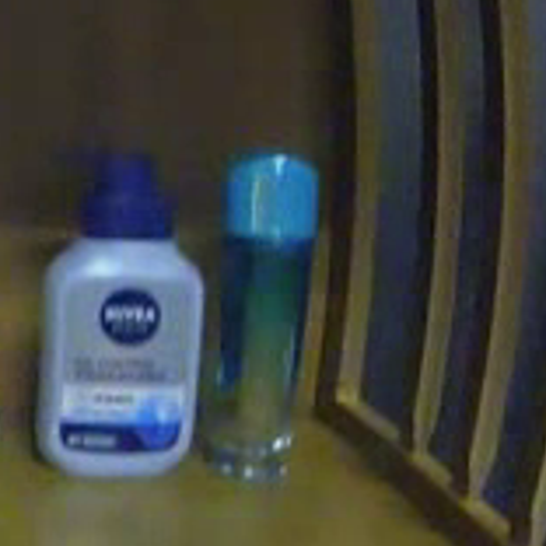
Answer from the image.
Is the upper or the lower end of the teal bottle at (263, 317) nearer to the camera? The upper end.
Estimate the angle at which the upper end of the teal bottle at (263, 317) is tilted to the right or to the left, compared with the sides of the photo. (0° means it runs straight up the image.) To the right by 4 deg.
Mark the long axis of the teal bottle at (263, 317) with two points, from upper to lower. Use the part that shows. (269, 153) and (244, 481)
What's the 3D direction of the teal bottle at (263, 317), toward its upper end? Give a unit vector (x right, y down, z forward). (0.07, -0.96, -0.26)
